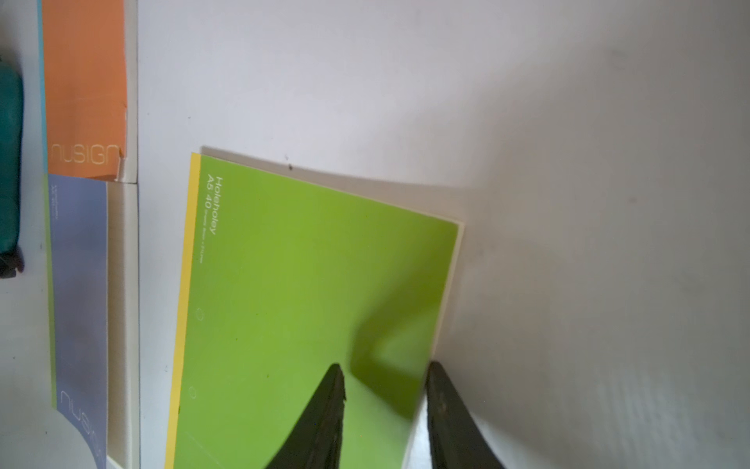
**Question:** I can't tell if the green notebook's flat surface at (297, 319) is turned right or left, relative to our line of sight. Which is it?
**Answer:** left

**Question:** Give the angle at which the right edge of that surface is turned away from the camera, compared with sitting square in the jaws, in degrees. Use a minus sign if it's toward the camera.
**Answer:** -23

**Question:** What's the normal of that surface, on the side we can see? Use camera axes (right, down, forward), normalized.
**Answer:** x=-0.40, y=0.07, z=-0.91

